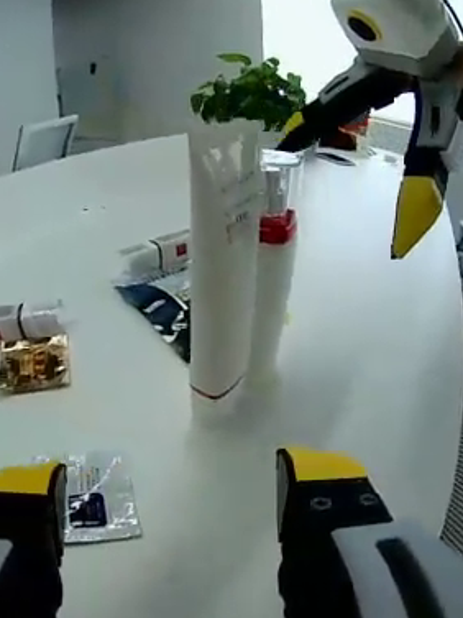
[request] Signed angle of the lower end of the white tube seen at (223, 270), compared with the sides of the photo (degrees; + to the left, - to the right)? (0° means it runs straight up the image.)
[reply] 2
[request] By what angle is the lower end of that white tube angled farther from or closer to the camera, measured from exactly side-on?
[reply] 33 degrees farther
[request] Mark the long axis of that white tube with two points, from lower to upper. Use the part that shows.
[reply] (214, 419) and (225, 121)
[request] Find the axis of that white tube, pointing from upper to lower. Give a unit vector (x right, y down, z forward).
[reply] (-0.06, 0.83, 0.55)
